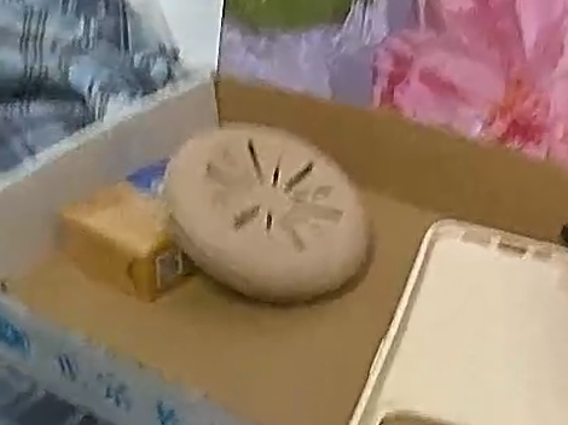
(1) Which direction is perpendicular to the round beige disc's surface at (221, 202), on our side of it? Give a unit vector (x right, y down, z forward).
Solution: [0.31, -0.64, -0.70]
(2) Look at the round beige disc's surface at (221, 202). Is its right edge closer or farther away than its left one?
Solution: farther away
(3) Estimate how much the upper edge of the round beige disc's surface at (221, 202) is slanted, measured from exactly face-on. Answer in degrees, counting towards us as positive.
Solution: -42
